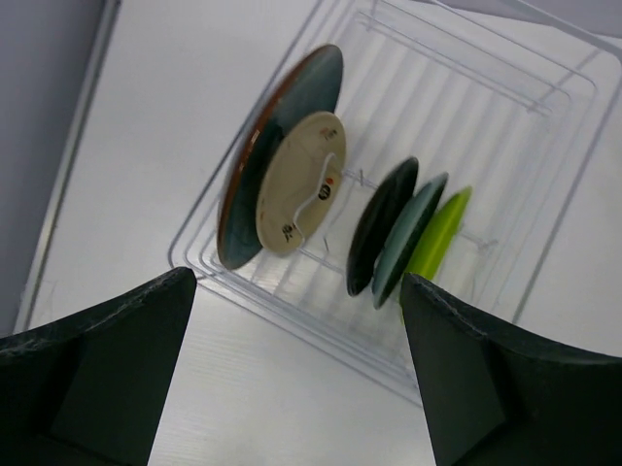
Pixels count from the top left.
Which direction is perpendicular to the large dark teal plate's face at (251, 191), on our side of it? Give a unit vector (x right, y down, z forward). [0.90, 0.40, -0.14]
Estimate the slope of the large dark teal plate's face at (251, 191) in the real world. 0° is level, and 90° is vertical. 85°
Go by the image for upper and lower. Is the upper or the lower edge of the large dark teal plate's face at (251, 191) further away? the lower edge
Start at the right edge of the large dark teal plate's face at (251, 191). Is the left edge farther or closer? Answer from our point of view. closer
